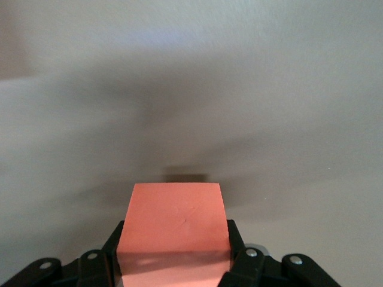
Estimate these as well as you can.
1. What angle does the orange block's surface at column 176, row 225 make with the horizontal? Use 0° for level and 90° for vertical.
88°
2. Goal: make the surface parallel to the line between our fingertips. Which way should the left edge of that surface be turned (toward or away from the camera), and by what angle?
Turn it toward the camera by 2°
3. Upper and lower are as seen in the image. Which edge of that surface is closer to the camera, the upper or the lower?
The lower edge
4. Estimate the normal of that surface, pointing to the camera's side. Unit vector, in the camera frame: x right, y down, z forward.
x=-0.05, y=-0.89, z=-0.45
